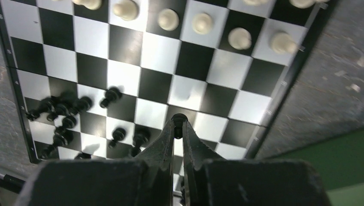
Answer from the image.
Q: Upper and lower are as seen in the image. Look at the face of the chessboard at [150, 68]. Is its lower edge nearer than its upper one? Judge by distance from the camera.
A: No
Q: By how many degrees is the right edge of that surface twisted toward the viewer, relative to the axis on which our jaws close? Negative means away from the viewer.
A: 6
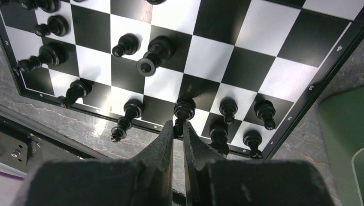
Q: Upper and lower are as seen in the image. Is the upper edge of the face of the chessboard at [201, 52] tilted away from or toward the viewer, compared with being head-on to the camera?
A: Toward
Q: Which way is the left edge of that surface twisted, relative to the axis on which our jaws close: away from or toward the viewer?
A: Away
